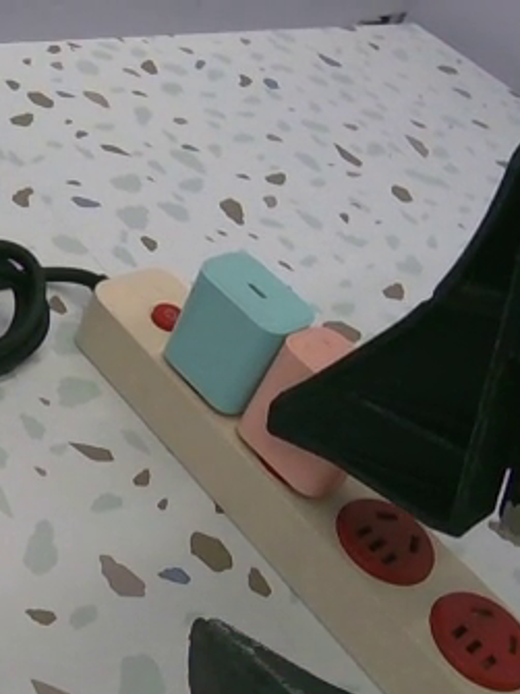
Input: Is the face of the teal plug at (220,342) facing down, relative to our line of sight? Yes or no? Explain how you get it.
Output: Normal (right, down, forward): [-0.55, 0.30, -0.78]
Result: yes
